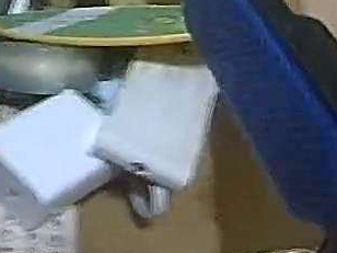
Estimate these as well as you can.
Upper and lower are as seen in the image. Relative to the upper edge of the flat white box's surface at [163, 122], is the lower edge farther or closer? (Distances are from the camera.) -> Closer.
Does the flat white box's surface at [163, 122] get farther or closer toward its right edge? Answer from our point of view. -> Farther.
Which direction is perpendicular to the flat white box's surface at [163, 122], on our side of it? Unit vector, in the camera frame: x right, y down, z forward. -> [0.41, -0.59, -0.69]
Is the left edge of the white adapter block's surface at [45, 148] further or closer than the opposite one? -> Closer.
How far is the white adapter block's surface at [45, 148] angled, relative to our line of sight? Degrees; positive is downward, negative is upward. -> -38
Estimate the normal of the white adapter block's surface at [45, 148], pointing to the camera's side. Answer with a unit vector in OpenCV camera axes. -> [0.29, -0.64, -0.71]
